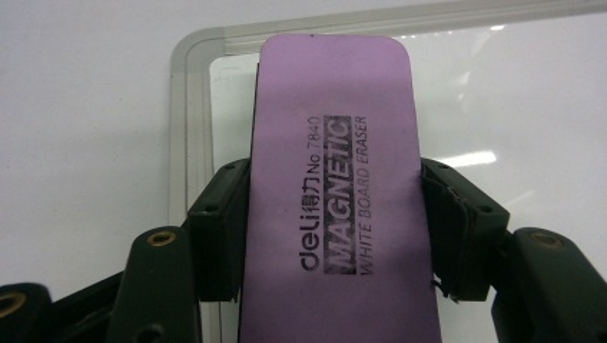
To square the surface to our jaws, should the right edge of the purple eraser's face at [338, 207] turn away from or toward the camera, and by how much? turn it 1 degree toward the camera
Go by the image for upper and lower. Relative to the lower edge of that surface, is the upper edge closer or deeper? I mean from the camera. deeper
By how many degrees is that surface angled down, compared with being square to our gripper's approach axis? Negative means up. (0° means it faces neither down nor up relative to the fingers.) -36
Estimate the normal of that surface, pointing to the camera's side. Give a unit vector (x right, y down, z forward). [0.02, -0.31, -0.95]
